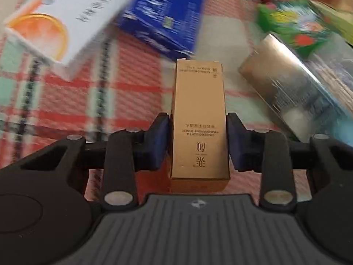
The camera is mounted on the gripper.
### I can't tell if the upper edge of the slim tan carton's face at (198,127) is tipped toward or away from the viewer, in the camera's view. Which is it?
away

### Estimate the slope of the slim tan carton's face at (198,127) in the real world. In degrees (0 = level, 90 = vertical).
11 degrees

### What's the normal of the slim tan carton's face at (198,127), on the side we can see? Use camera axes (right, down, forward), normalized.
(0.01, -0.39, -0.92)

